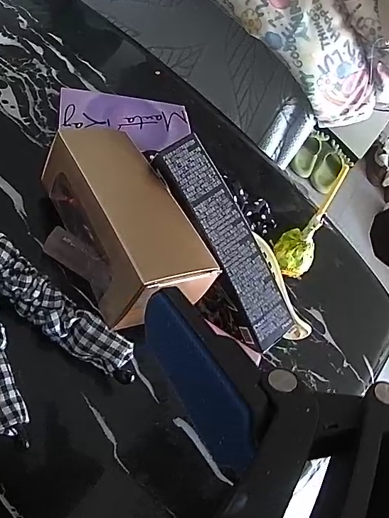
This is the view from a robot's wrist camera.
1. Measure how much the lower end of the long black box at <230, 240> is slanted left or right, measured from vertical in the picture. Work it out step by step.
Ends: lower <279, 343>; upper <171, 142>
Result: 28 deg right
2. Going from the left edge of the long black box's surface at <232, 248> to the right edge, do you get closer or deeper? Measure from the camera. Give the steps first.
Normal (right, down, forward): [0.38, -0.10, -0.92]
Result: Deeper
